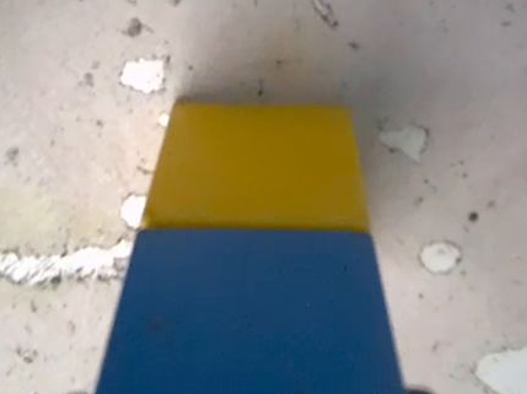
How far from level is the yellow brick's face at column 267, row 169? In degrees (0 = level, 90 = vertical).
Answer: 89 degrees.
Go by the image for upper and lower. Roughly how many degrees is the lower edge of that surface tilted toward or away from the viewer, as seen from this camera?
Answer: Toward the viewer by 64 degrees.
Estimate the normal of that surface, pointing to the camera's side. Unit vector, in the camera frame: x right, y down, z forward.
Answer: [0.03, -0.88, -0.47]
